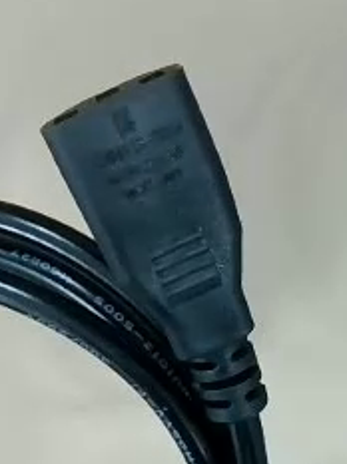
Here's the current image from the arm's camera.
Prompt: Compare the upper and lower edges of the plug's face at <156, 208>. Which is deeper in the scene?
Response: The lower edge.

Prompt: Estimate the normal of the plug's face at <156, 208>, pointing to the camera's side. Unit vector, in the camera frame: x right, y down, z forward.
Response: [0.01, 0.29, -0.96]

